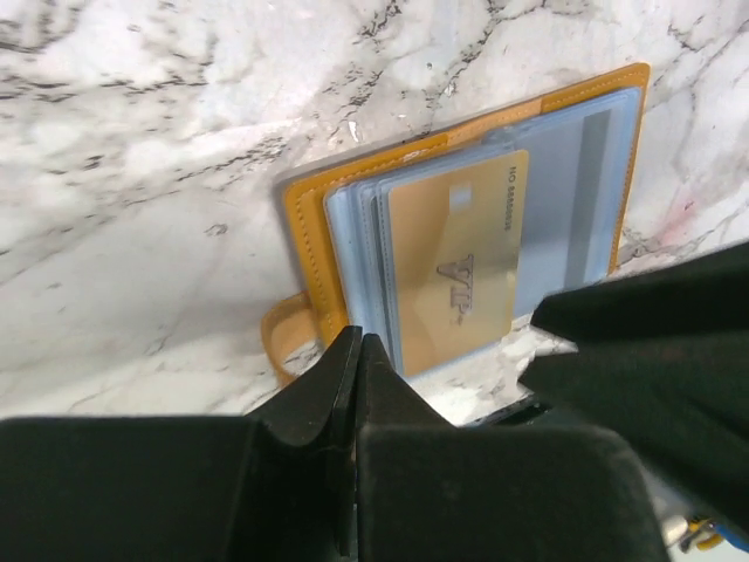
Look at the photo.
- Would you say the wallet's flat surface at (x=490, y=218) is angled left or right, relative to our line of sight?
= Right.
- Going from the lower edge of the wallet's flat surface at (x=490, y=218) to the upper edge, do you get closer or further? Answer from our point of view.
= Closer.
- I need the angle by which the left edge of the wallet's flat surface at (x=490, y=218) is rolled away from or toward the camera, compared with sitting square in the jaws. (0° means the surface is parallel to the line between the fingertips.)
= 29° toward.
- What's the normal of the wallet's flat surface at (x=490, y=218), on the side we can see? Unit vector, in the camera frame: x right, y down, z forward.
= [0.48, 0.45, -0.75]
